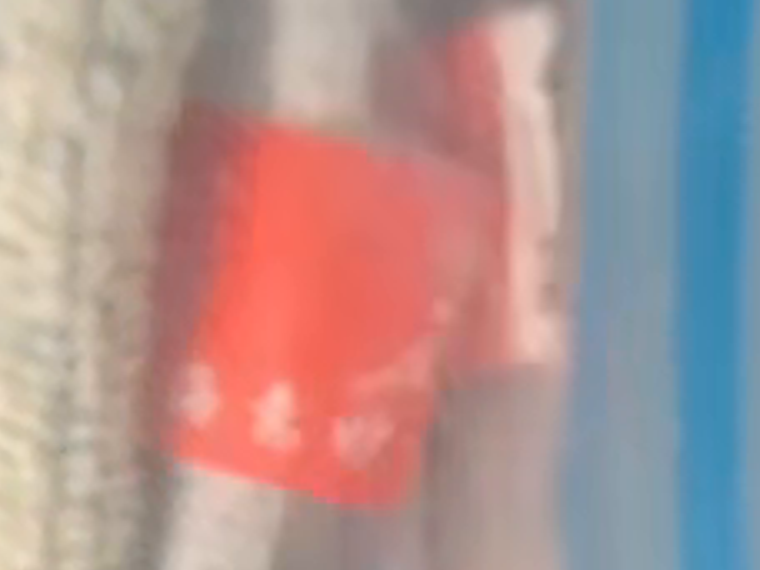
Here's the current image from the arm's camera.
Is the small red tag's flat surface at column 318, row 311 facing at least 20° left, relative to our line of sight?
Yes

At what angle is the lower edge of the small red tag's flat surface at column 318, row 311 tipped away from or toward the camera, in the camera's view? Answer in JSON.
{"direction": "away", "degrees": 7}

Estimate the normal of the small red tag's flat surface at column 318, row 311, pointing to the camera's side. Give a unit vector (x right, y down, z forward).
(-0.62, 0.09, -0.78)

